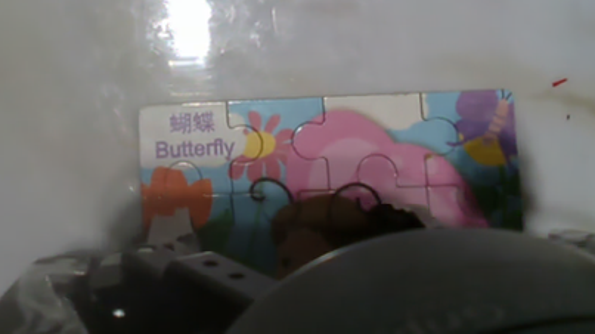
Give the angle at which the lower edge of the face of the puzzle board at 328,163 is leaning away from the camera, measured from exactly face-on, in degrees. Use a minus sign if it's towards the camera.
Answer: 4
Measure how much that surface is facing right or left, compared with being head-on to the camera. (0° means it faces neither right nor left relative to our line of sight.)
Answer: 12 degrees right
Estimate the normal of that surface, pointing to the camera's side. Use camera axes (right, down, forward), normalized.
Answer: [0.17, 0.07, -0.98]
